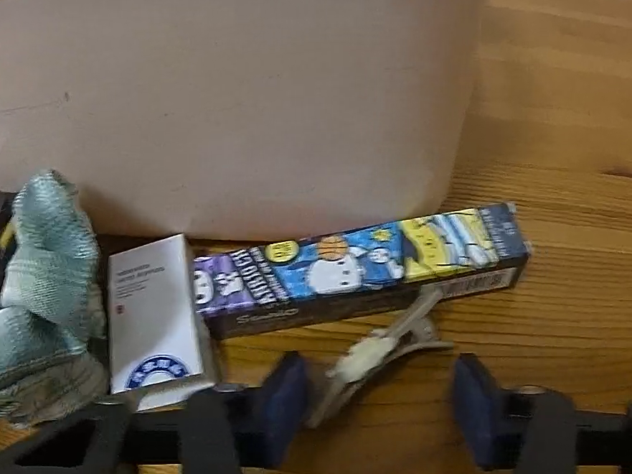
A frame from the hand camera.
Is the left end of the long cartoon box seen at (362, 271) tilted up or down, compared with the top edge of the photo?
down
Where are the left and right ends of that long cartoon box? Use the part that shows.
(196, 303) and (528, 237)
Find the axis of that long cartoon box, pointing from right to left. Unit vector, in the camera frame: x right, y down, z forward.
(-0.98, 0.19, -0.04)
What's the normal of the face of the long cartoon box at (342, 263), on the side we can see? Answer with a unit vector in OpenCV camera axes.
(-0.07, -0.62, -0.78)
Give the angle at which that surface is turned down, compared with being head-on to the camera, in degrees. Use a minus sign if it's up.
-35
